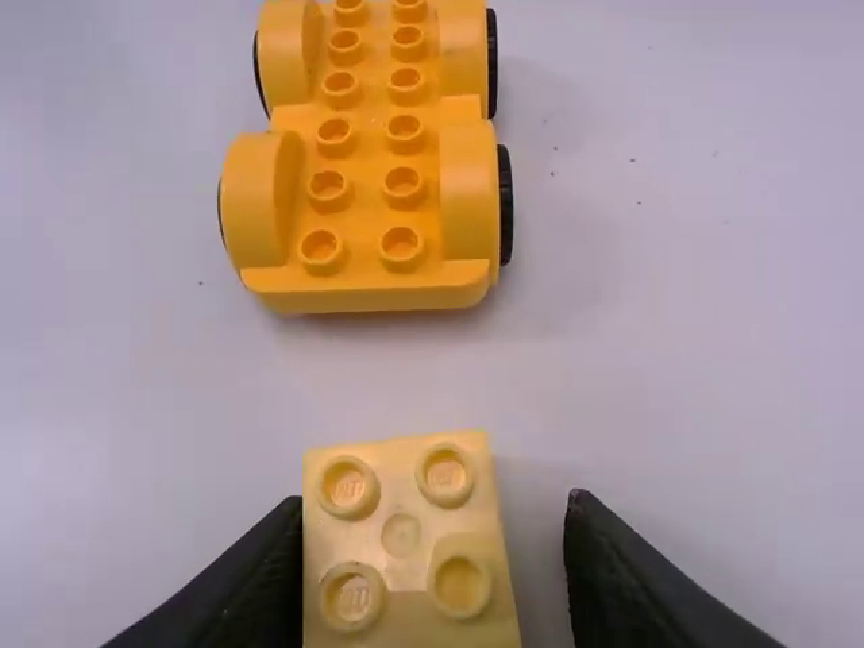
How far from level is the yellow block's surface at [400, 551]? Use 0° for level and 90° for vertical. 7°
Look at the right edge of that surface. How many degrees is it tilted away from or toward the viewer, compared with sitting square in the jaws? 0°
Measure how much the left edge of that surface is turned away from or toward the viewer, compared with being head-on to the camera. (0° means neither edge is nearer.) Away from the viewer by 4°
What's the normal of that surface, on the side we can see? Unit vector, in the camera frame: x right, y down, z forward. [-0.02, -0.36, -0.93]
